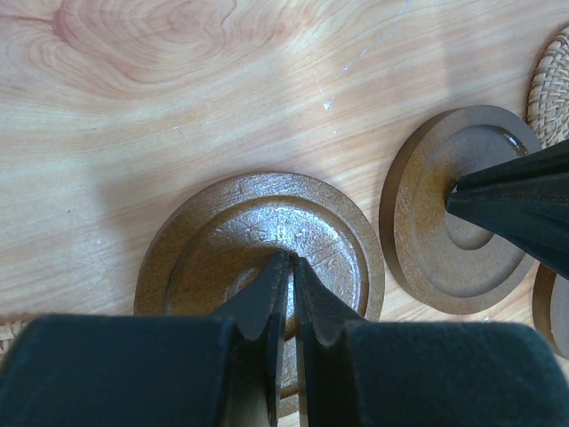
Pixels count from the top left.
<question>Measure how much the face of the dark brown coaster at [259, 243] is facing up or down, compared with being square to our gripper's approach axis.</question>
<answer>41° up.</answer>
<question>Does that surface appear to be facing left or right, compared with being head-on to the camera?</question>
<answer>Right.</answer>
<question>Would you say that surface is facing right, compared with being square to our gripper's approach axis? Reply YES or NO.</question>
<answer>YES</answer>
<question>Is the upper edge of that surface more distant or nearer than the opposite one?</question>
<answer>Nearer.</answer>
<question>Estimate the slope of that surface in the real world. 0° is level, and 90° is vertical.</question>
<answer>1°.</answer>
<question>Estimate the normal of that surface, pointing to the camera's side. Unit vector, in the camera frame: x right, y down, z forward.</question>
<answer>[0.33, 0.14, -0.93]</answer>
